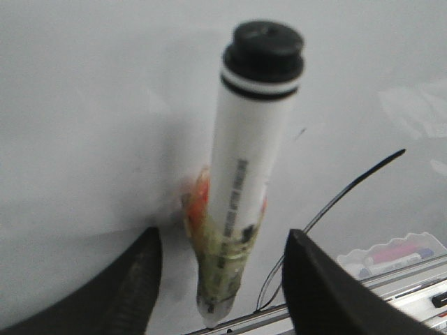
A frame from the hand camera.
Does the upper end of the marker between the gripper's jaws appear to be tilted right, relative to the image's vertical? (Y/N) Y
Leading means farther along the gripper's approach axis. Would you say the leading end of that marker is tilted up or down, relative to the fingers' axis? Down
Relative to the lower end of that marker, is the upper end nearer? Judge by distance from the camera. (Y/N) Y
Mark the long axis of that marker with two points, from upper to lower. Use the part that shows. (272, 22) and (205, 326)
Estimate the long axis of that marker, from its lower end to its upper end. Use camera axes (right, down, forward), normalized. (0.13, -0.73, -0.67)
